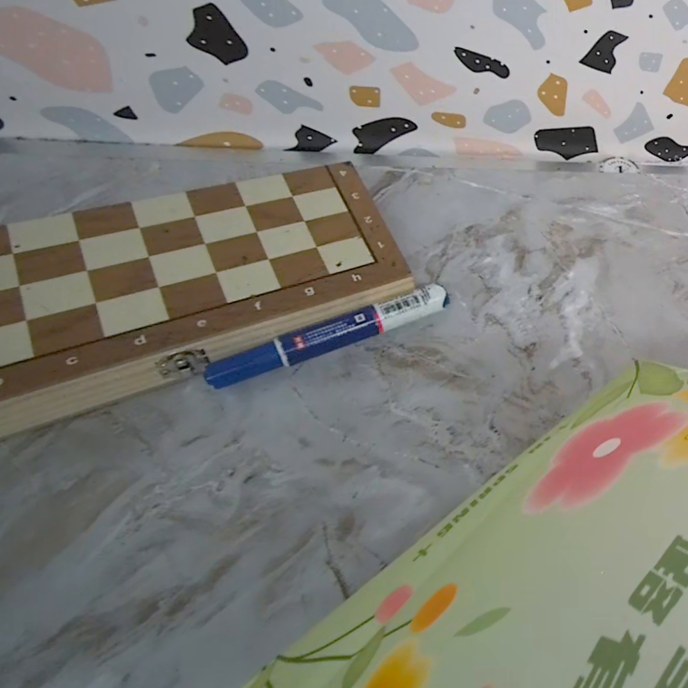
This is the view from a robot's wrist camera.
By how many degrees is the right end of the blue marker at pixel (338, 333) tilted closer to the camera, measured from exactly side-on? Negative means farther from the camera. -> -1
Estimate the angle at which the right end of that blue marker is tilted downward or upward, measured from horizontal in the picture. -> upward by 19°
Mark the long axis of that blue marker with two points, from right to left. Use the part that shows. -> (447, 295) and (205, 380)
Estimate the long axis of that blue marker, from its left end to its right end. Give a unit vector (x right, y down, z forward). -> [0.94, -0.35, 0.03]
